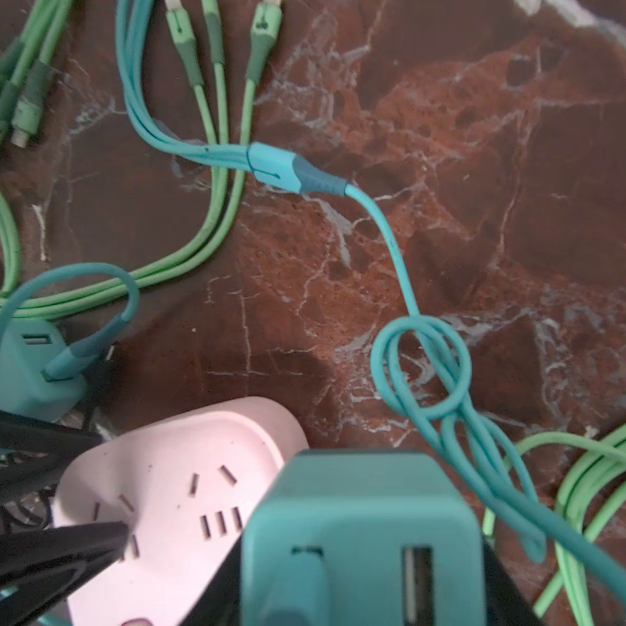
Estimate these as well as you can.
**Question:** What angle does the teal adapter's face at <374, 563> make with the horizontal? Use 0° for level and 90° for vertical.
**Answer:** 10°

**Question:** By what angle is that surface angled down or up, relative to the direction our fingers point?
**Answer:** 34° up

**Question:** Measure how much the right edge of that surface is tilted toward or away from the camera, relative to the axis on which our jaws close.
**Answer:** 1° toward the camera

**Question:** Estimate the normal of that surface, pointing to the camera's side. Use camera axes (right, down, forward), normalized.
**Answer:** (-0.13, -0.13, -0.98)

